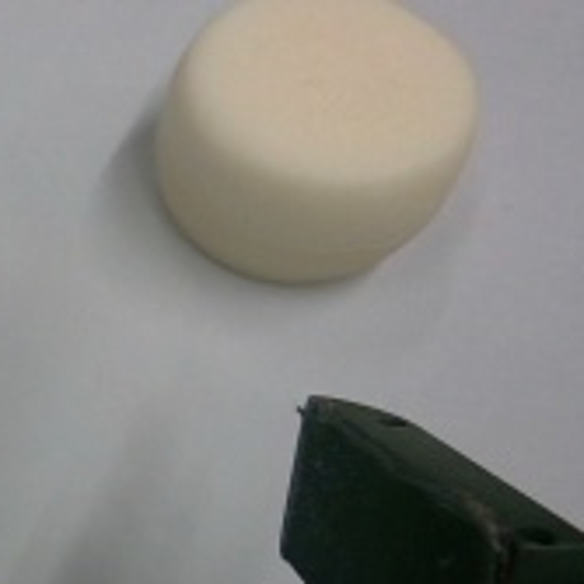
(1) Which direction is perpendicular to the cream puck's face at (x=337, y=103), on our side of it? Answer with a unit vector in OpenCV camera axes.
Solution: x=0.33, y=-0.52, z=-0.79
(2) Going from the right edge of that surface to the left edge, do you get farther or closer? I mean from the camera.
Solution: Closer.
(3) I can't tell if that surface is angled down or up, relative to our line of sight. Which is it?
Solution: Up.
